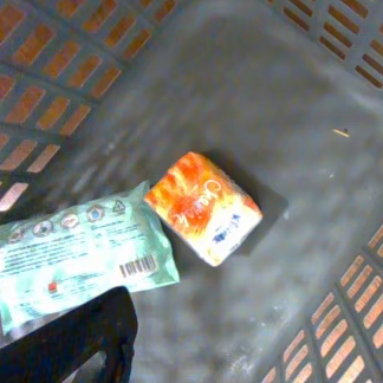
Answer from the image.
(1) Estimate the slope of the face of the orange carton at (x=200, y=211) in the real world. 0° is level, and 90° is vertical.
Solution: 5°
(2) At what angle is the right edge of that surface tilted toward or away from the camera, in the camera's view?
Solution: toward the camera by 12°
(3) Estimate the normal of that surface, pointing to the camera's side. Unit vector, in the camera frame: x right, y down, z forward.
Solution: x=-0.22, y=0.00, z=-0.98
